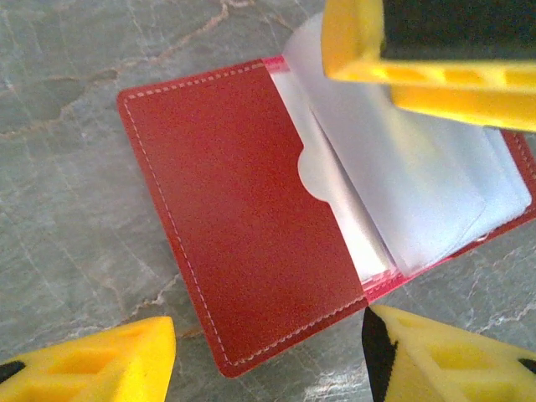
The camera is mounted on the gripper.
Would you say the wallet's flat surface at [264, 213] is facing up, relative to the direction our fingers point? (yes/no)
Yes
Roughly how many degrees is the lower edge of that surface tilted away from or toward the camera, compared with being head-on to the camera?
6° toward the camera
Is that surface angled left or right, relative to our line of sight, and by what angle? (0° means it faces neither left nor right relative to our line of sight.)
8° right
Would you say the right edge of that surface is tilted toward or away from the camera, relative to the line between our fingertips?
Away from the camera
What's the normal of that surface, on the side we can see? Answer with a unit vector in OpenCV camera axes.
[0.14, -0.14, -0.98]
